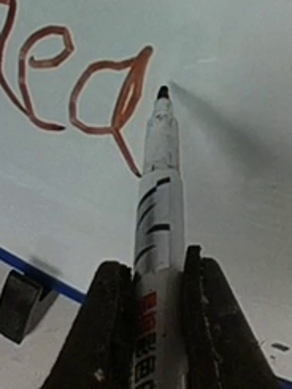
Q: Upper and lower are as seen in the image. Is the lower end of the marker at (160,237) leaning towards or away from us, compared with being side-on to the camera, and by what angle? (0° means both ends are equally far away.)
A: 47 deg towards us
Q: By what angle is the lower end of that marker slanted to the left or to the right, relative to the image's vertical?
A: 1 deg to the left
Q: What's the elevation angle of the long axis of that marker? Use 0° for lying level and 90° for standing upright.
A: 26 deg
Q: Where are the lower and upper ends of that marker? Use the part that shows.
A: (156,388) and (164,86)
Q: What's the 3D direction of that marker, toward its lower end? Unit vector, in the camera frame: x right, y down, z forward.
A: (-0.04, 0.68, -0.73)
